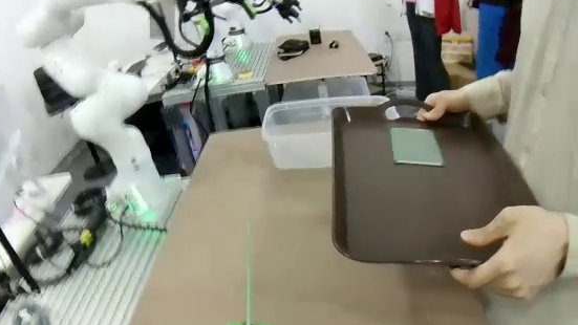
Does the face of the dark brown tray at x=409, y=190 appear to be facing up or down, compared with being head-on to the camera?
up

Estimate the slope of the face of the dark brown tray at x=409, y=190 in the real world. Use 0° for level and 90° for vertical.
2 degrees

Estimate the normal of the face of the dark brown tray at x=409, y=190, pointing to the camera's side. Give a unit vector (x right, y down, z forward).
x=-0.10, y=-0.84, z=-0.54

